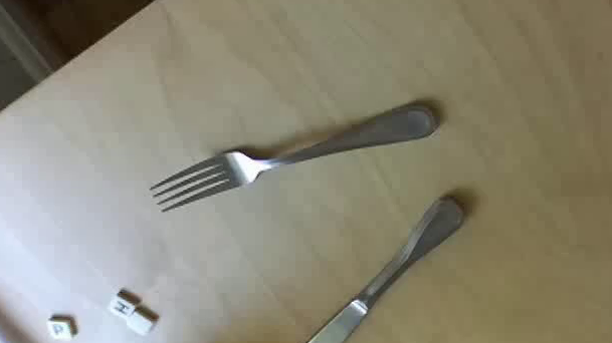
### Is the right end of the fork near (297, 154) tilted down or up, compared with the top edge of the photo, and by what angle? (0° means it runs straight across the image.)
Up by 15°.

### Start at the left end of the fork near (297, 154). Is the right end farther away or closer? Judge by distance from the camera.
Closer.

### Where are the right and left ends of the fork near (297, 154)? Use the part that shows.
(436, 116) and (152, 194)

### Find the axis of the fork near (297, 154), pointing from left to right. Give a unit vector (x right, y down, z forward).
x=0.88, y=-0.25, z=-0.40

